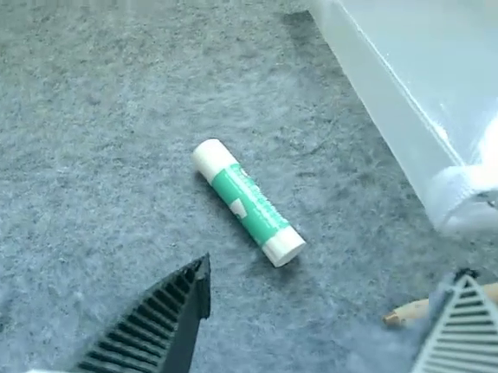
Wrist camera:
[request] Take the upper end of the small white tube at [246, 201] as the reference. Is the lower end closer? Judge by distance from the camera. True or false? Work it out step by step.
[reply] Ends: lower [293, 257]; upper [199, 145]
Axis, upper to lower (right, down, forward): (0.60, 0.70, -0.39)
Result: True.
